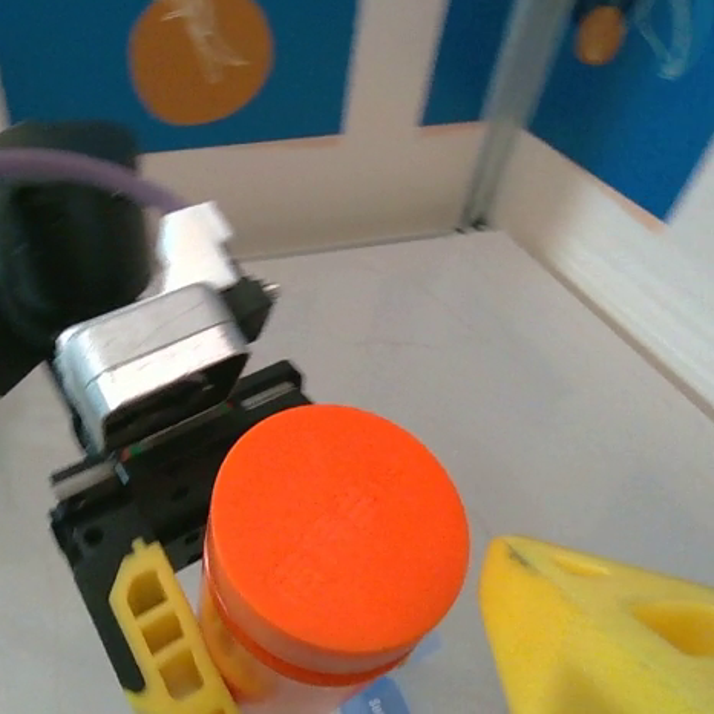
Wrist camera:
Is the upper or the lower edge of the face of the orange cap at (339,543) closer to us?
Lower
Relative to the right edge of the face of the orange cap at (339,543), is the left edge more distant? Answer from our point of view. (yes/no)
No
